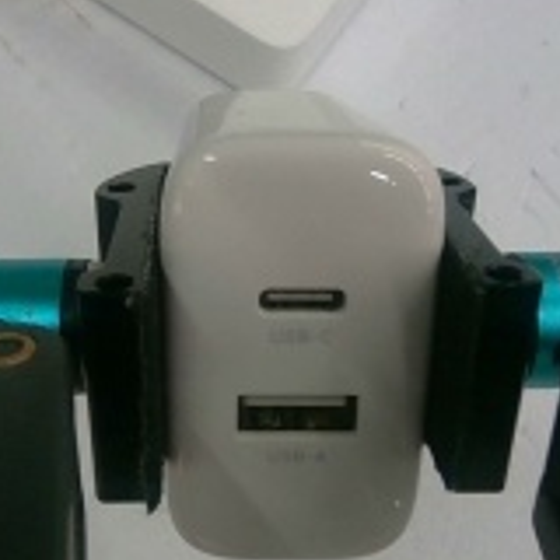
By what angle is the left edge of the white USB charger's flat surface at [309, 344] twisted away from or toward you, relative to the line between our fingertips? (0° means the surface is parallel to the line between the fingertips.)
toward by 1 deg
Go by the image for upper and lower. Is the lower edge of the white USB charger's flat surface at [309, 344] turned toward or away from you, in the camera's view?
away
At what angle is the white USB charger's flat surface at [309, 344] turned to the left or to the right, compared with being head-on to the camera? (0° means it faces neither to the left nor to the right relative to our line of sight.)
right by 8 deg
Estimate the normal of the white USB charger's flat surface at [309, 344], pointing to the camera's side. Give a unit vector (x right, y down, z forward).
[0.10, 0.25, -0.96]
